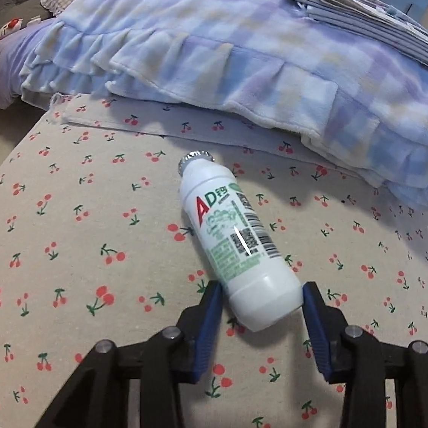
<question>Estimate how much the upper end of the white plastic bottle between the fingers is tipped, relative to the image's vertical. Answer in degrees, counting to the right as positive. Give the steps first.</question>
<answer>Ends: upper (190, 152); lower (279, 320)
Result: -28</answer>
